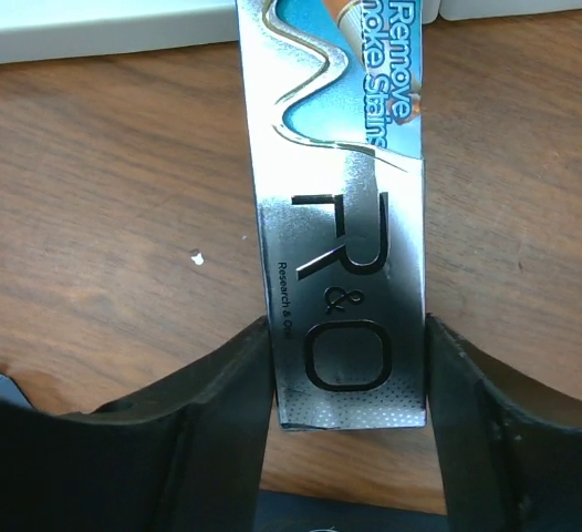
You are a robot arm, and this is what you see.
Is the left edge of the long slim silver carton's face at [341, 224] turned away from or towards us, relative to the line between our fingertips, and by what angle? 1 degree towards.
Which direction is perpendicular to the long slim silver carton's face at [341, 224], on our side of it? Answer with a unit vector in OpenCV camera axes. [-0.13, 0.18, -0.98]
